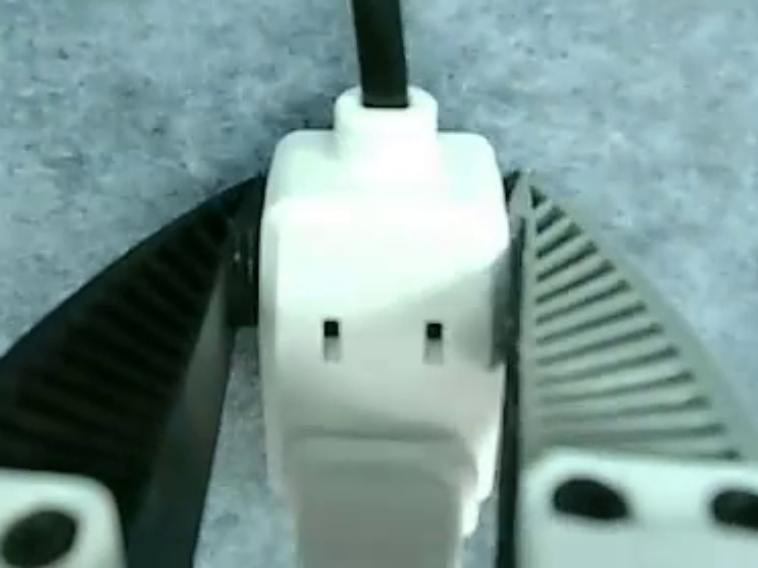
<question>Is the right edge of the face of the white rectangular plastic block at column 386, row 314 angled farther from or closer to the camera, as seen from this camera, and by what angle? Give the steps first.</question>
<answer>Normal (right, down, forward): (-0.01, 0.49, -0.87)
Result: 0 degrees.</answer>
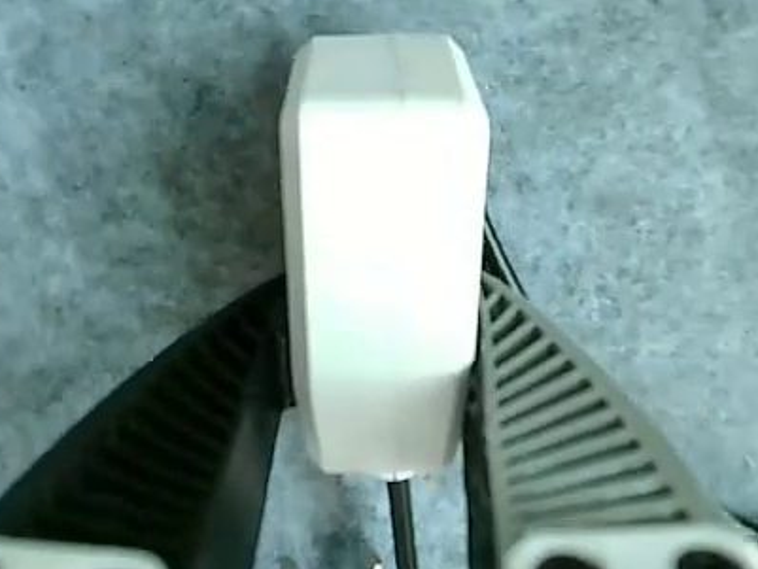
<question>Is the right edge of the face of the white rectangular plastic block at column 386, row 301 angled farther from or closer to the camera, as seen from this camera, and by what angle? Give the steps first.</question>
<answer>Normal (right, down, forward): (0.01, 0.50, -0.86)
Result: 1 degree farther.</answer>
